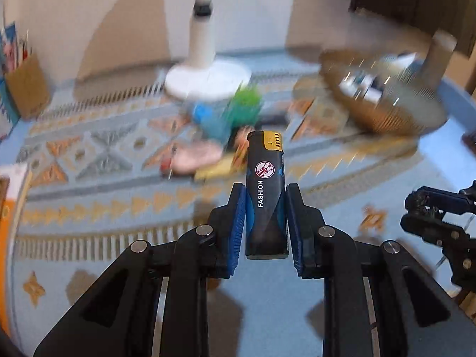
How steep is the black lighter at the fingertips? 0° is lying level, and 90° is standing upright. 9°.
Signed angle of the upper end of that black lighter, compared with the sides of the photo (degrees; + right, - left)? -1
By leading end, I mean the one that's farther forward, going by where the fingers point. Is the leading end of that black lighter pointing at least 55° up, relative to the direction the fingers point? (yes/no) No.
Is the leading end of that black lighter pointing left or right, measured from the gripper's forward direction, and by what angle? 0°.
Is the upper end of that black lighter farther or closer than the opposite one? Farther.
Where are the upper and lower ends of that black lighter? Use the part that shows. x=265, y=130 and x=266, y=259
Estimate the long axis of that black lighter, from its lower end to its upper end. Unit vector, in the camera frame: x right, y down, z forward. x=0.06, y=-0.89, z=0.45
